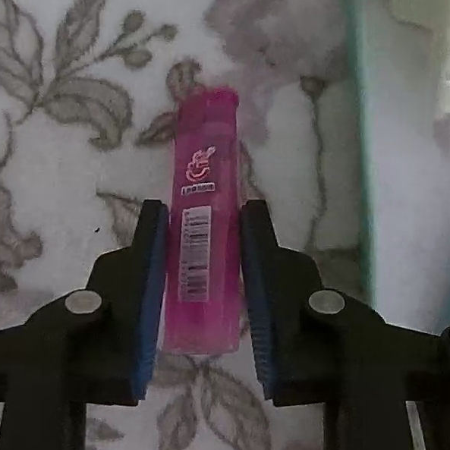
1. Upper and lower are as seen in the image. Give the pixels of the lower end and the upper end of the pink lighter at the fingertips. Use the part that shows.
(202,354) and (207,87)
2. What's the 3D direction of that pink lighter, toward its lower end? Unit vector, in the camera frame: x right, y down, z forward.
[0.00, 0.93, -0.36]
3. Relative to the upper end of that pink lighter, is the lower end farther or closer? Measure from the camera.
closer
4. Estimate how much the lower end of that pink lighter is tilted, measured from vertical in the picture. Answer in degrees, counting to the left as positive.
1
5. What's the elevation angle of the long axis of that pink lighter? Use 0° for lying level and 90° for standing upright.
23°
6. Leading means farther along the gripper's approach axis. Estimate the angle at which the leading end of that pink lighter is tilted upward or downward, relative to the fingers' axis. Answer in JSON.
{"direction": "up", "degrees": 38}
